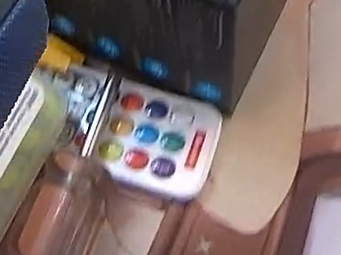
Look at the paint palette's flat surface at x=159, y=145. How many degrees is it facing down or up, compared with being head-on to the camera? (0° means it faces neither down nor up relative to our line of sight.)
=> up by 22 degrees
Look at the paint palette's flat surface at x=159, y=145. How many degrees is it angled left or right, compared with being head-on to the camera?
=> left by 5 degrees
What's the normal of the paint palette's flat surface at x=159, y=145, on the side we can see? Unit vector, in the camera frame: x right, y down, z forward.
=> (-0.06, -0.41, -0.91)
